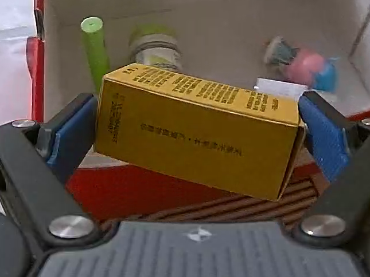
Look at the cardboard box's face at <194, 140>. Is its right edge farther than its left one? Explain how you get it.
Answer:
Normal (right, down, forward): x=-0.24, y=0.39, z=-0.89
Result: no
